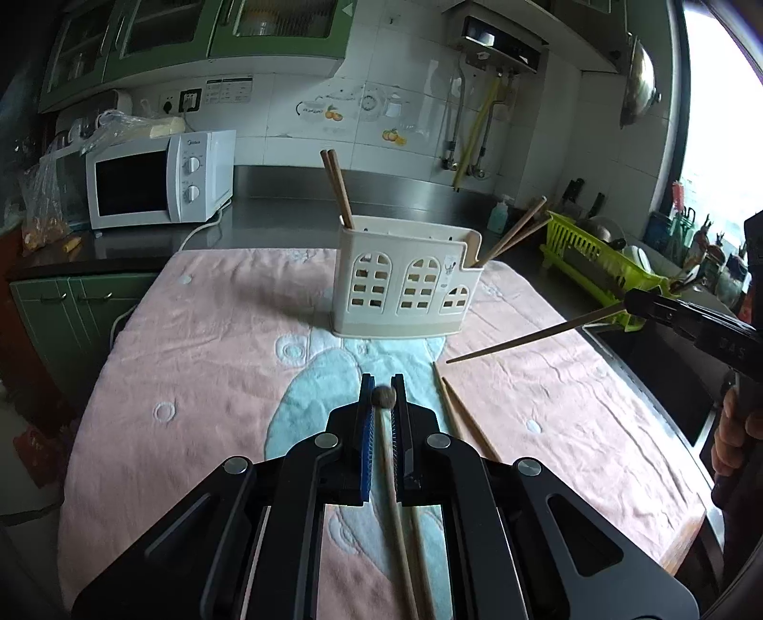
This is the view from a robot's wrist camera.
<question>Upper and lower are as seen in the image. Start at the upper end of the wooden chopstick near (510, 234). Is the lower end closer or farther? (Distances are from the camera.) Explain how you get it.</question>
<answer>Ends: lower (475, 271); upper (545, 197)
Axis, upper to lower (right, down, forward): [-0.34, 0.47, 0.82]
Result: Farther</answer>
